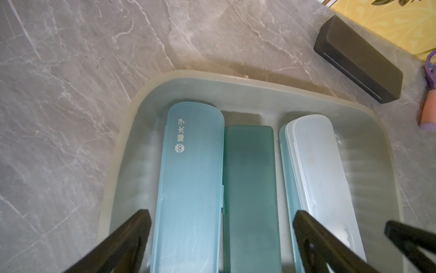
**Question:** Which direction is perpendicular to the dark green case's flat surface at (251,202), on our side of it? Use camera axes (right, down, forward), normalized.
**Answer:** [0.20, -0.13, -0.97]

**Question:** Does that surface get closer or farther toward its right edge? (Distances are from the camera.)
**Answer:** farther

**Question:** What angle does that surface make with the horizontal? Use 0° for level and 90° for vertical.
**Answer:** 3°

